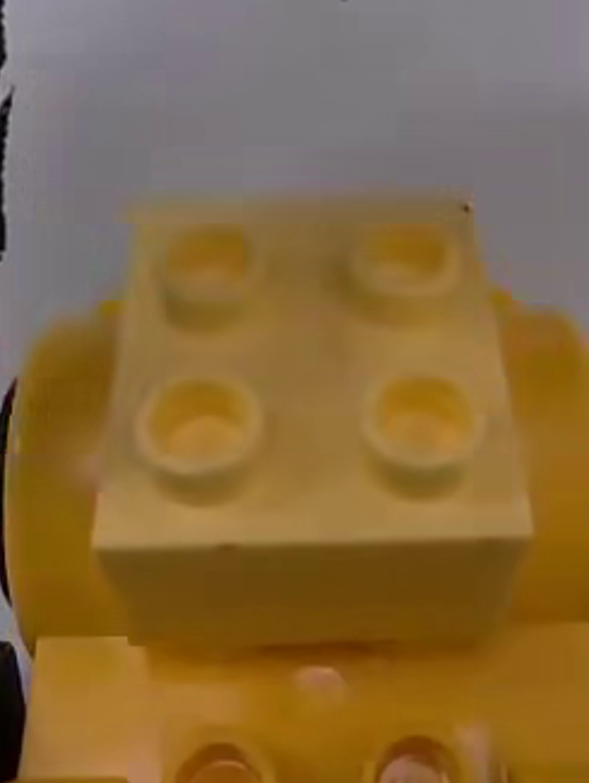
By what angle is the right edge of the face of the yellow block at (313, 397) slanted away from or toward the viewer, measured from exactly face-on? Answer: 0 degrees.
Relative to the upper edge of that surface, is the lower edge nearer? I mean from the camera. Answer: Yes.
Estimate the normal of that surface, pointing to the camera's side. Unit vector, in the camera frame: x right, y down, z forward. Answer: x=-0.02, y=-0.49, z=-0.87
